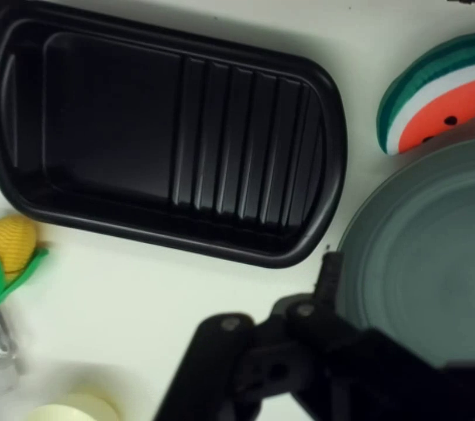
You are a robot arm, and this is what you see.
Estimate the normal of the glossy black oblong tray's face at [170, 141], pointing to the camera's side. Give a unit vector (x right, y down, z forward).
x=-0.35, y=0.29, z=-0.89
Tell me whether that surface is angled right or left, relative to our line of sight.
left
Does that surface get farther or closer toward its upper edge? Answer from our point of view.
closer
